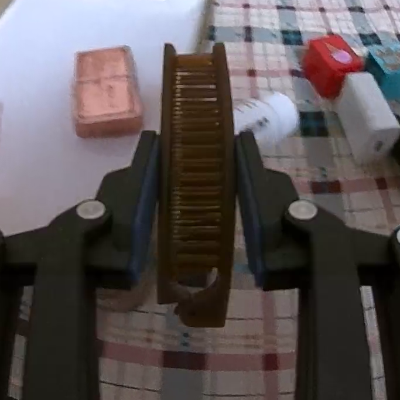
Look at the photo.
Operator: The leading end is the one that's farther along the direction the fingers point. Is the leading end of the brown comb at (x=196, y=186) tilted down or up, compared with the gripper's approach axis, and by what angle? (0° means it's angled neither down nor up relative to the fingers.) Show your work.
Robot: Ends: upper (x=193, y=43); lower (x=199, y=327)
Axis, lower to upper (right, down, forward): x=-0.02, y=-0.98, z=0.18
Fingers: x=-0.02, y=-0.63, z=0.78
Result: up by 41°
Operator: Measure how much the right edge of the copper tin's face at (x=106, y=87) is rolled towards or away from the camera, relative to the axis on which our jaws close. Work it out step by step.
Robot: Normal (right, down, forward): x=0.03, y=-0.46, z=-0.89
Line between the fingertips: x=1.00, y=0.00, z=0.03
Result: away by 1°
